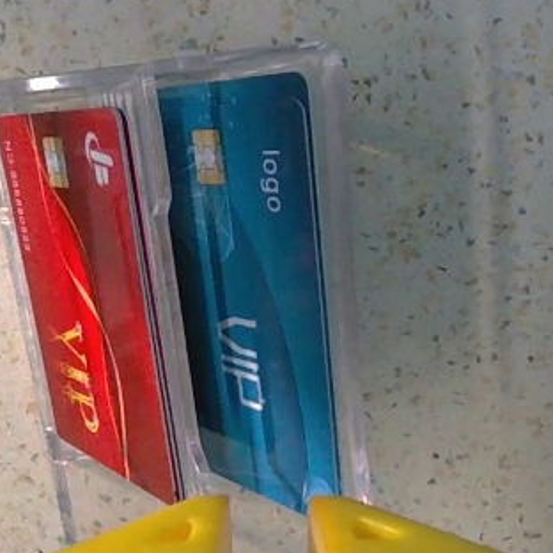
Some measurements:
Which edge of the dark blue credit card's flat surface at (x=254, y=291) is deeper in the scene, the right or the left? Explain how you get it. Normal (right, down, forward): (-0.67, 0.25, -0.70)
Result: left
